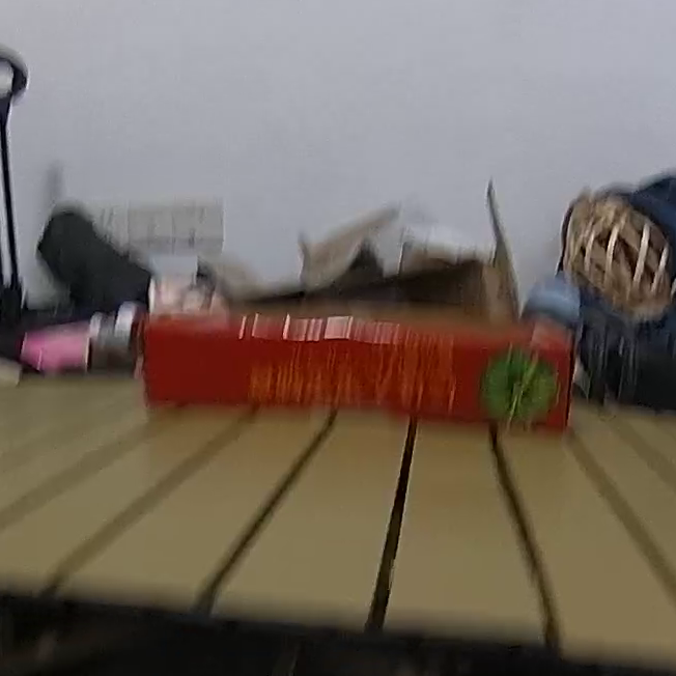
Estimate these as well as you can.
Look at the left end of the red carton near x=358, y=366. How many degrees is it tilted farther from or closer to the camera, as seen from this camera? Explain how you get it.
Ends: left x=143, y=353; right x=571, y=392
Axis, right to left (right, down, forward): (-0.99, -0.07, 0.14)
Result: 7 deg farther from the camera
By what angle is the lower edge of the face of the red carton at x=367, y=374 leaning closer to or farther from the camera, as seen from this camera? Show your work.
Normal (right, down, forward): (-0.15, 0.12, -0.98)
Result: 10 deg farther from the camera
